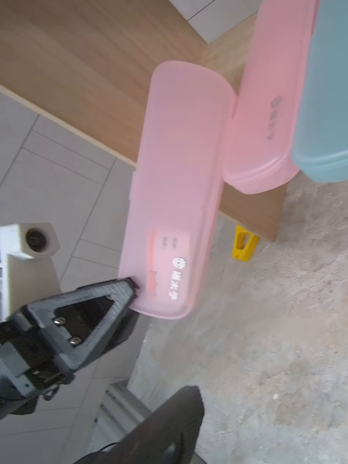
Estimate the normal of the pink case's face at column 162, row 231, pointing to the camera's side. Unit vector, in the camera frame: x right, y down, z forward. [-0.54, 0.08, -0.84]
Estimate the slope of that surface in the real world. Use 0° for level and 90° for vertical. 39 degrees
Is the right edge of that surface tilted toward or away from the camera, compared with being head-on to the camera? toward
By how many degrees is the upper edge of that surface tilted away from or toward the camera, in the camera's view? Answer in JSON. {"direction": "toward", "degrees": 5}
